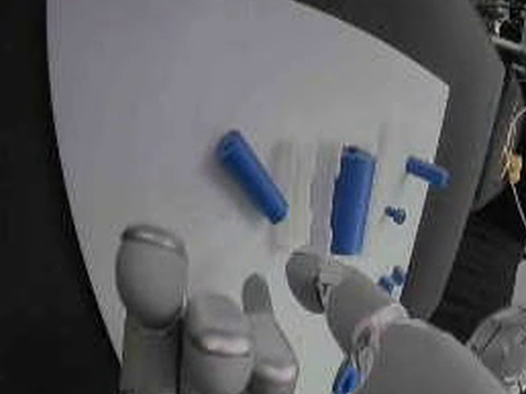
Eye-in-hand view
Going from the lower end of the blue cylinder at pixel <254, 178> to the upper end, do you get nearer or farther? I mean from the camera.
Nearer.

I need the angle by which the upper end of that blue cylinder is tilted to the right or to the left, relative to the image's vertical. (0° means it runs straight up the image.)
Left by 37°.

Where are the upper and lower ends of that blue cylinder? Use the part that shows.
<223, 138> and <283, 218>

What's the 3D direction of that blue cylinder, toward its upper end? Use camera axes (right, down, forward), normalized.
(-0.53, -0.57, -0.63)

